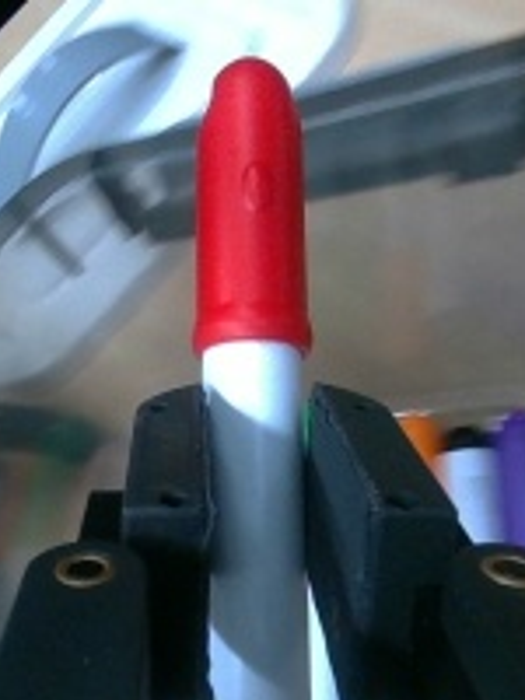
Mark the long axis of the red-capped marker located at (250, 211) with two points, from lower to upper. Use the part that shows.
(250, 352) and (251, 57)

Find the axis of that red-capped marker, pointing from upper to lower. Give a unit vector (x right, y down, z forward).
x=0.00, y=0.95, z=-0.32

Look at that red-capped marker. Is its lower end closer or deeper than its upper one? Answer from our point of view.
closer

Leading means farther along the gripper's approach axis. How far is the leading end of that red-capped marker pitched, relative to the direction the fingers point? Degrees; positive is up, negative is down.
59

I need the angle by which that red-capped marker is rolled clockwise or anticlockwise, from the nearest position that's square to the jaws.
2° clockwise

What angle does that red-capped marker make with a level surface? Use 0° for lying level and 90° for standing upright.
8°

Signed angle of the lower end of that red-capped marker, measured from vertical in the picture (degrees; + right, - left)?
0

